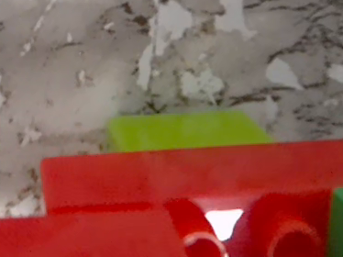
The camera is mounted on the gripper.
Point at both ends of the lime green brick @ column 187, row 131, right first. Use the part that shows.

column 269, row 127 and column 108, row 135

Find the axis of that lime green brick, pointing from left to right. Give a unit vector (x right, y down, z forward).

x=0.98, y=-0.06, z=0.19

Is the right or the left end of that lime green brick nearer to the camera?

Left.

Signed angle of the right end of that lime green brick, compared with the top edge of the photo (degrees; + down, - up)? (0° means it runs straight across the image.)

-3

